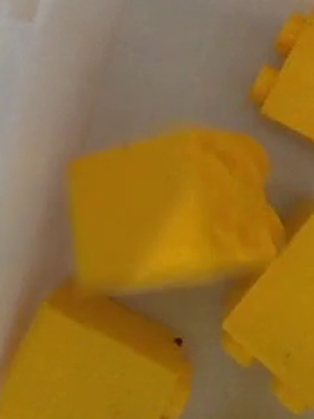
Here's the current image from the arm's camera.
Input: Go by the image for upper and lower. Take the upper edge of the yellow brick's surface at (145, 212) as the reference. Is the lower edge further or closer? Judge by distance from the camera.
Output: closer
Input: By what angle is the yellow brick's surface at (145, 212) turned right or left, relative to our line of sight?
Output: left by 3 degrees
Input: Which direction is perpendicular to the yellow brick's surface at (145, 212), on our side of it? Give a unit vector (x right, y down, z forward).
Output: [-0.04, -0.41, -0.91]
